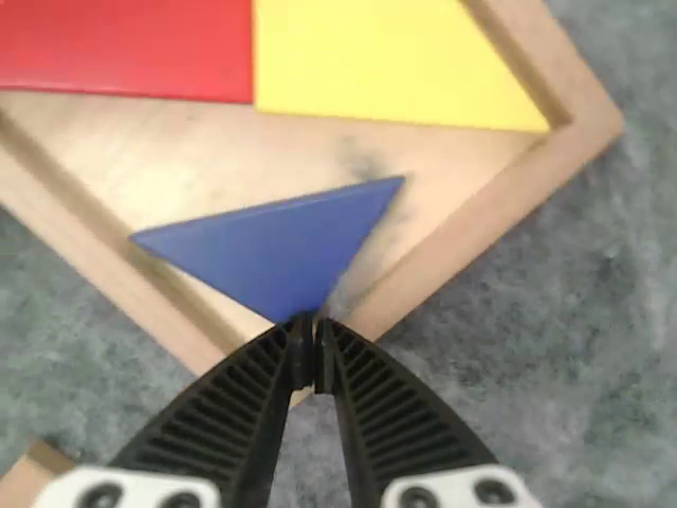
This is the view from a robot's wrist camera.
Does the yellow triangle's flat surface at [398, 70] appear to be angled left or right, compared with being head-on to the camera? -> right
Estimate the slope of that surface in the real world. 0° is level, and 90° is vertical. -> 3 degrees
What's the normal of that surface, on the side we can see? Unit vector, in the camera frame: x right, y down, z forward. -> [0.09, 0.29, -0.95]
